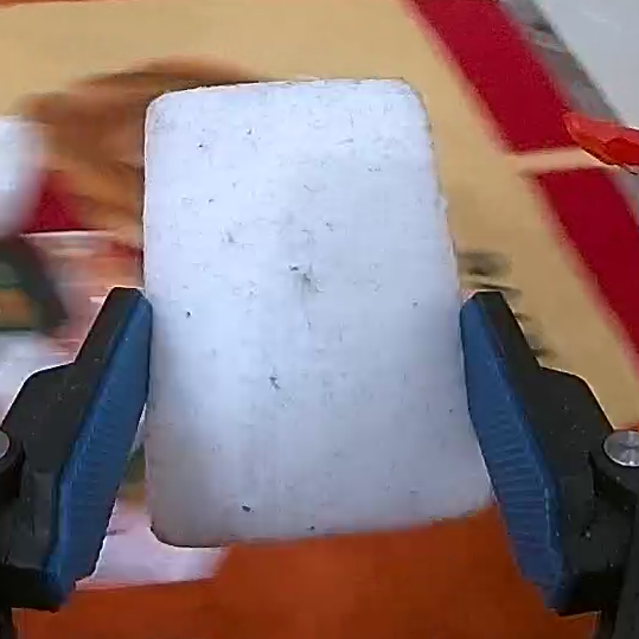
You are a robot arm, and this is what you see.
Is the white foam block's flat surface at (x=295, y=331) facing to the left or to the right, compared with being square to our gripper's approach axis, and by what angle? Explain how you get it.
Normal (right, down, forward): x=0.01, y=-0.24, z=-0.97
Fingers: x=-0.03, y=-0.50, z=0.87
Result: 2° left
